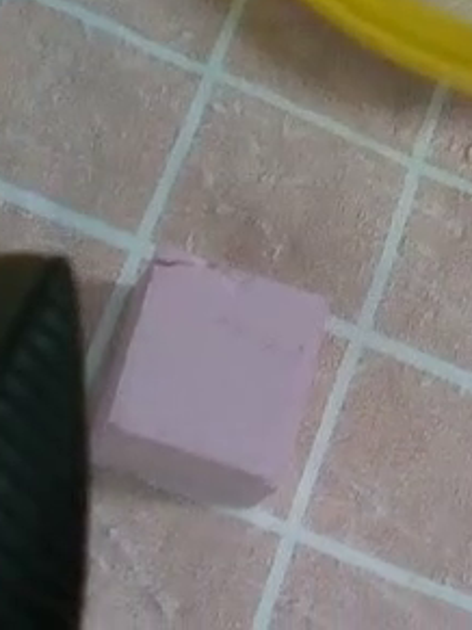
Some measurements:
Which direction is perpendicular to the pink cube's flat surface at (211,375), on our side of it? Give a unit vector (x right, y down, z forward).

(0.19, -0.25, -0.95)

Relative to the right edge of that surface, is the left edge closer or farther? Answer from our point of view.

closer

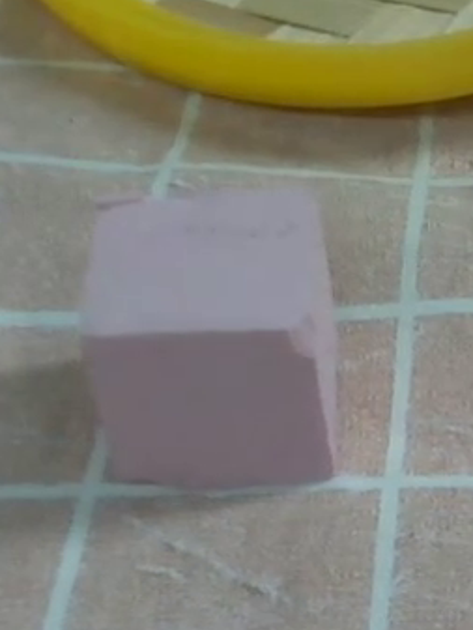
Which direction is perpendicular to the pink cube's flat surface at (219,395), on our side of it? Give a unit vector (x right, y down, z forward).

(-0.09, 0.67, -0.74)

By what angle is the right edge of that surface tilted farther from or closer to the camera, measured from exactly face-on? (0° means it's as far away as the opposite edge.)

closer by 8 deg

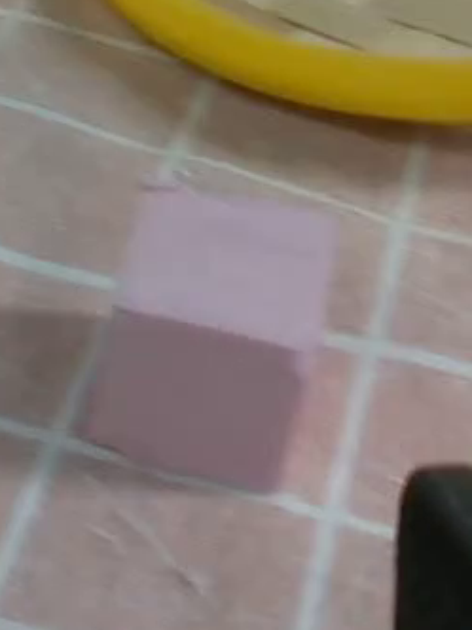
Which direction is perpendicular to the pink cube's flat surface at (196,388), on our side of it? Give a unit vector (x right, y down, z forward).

(-0.16, 0.66, -0.74)

